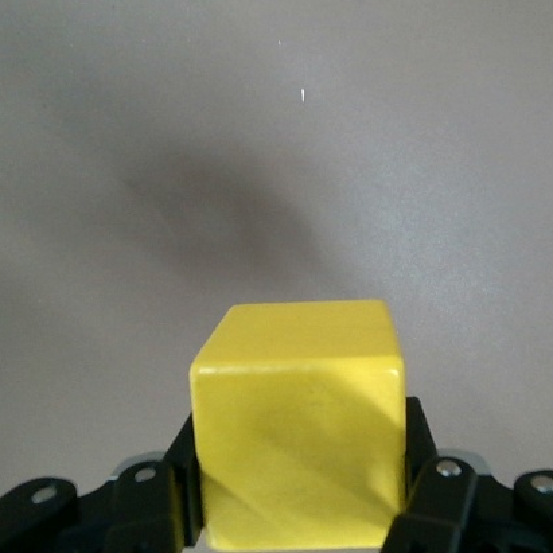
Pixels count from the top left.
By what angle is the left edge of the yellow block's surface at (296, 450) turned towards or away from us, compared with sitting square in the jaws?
0 degrees
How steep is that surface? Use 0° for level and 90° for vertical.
3 degrees
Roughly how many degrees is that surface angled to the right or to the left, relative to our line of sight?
5 degrees left
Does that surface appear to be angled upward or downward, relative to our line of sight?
Down
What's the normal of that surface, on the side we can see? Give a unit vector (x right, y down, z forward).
(-0.11, 0.18, -0.98)
